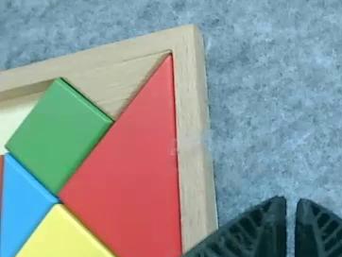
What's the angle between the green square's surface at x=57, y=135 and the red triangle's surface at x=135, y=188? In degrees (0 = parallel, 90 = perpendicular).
1 degree
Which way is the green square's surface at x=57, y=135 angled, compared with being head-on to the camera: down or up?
up
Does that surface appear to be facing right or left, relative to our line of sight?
left
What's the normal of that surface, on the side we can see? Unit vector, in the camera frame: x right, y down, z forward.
(-0.48, -0.25, -0.84)
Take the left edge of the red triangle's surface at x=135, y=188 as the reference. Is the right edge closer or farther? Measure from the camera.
closer
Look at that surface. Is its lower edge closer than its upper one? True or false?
true
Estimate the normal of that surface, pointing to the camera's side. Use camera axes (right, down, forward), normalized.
(-0.47, -0.25, -0.85)
